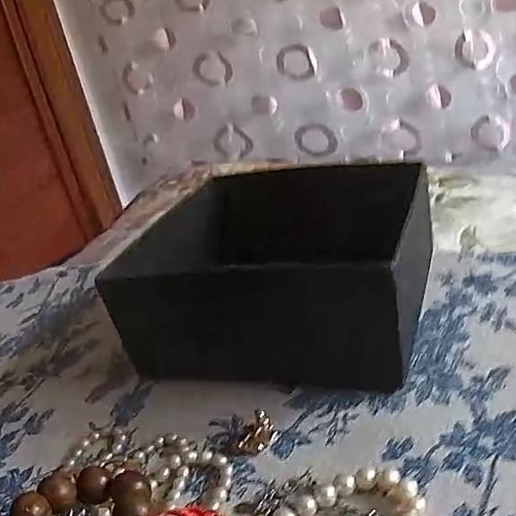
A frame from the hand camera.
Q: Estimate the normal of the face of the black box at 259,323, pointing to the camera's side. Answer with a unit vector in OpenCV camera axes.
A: x=-0.33, y=0.47, z=-0.82
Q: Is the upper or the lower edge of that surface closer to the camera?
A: upper
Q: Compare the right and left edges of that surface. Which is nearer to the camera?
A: right
